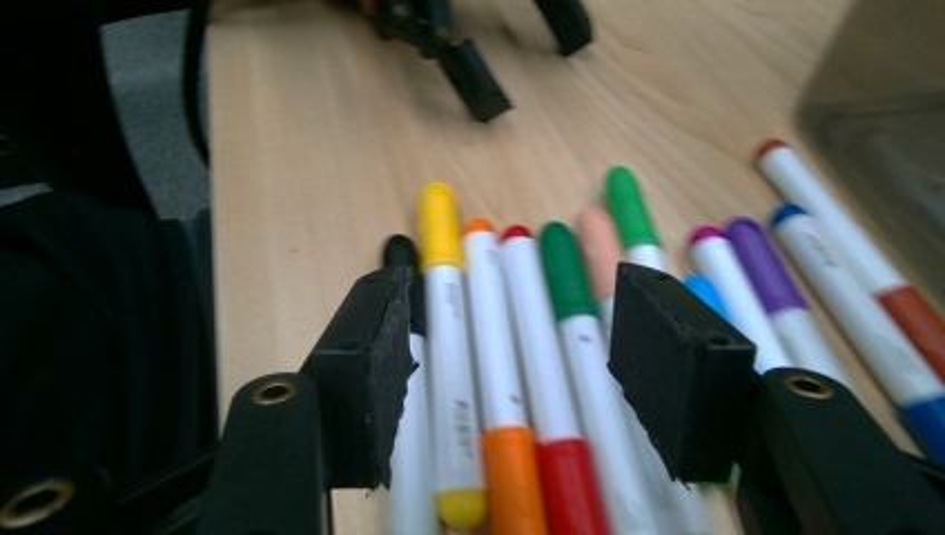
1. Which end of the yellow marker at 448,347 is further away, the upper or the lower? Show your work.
Ends: upper 436,183; lower 462,528
Axis, lower to upper (right, down, forward): x=-0.10, y=-0.84, z=0.54
Result: the upper end
